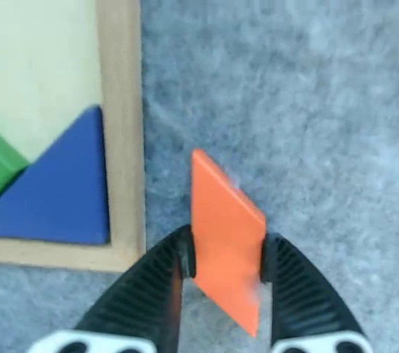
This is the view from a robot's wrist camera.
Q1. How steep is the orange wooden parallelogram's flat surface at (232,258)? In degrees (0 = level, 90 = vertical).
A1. 3 degrees

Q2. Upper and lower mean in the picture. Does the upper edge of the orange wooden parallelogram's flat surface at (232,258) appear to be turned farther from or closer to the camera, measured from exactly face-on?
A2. closer

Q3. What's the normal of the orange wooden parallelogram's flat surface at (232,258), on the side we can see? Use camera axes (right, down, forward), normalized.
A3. x=-0.18, y=0.34, z=-0.92

